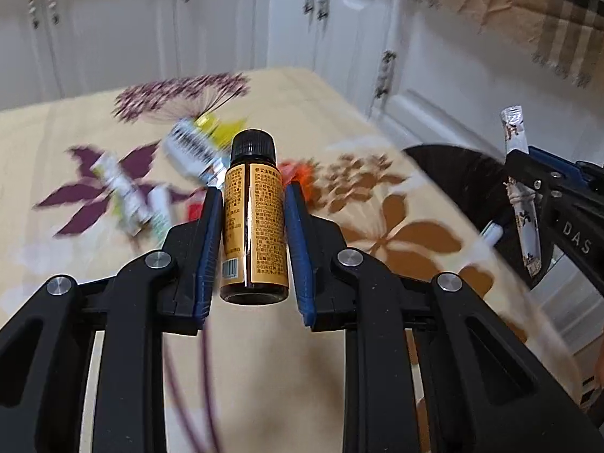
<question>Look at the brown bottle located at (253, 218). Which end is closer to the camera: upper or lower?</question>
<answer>lower</answer>
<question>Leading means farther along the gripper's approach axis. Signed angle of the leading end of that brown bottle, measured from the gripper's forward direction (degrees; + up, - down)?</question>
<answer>30</answer>
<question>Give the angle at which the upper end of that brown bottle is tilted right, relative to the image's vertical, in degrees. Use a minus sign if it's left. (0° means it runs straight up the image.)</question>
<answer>-1</answer>
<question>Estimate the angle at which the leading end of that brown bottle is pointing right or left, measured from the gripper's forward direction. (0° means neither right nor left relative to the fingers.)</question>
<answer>left by 1 degree</answer>
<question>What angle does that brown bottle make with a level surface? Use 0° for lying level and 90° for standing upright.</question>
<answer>12 degrees</answer>
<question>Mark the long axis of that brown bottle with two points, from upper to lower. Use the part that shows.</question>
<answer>(252, 129) and (255, 305)</answer>
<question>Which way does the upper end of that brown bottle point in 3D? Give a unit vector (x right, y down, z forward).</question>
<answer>[-0.10, -0.90, 0.42]</answer>
